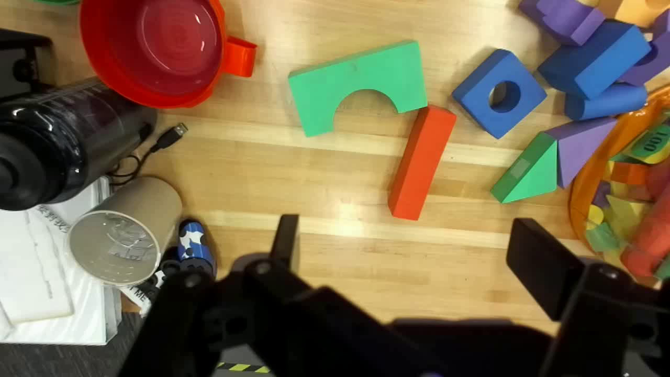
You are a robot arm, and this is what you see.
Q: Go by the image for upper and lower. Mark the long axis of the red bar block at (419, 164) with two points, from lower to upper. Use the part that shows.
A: (401, 219) and (437, 106)
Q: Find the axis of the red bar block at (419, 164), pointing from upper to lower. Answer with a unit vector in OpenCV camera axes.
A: (-0.21, 0.90, 0.39)
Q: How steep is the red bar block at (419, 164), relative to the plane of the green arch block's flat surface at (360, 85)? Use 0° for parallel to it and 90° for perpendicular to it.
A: 0 deg.
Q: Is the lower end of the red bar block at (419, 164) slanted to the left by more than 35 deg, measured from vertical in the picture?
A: No.
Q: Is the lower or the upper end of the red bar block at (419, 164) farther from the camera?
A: Lower.
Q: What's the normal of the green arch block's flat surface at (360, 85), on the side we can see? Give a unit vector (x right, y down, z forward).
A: (0.06, 0.41, -0.91)
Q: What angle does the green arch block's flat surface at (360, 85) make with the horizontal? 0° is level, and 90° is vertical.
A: 0 deg.
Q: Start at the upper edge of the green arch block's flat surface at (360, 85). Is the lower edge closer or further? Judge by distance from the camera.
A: Further.
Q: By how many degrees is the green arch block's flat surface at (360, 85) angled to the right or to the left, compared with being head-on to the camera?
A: 7 deg right.
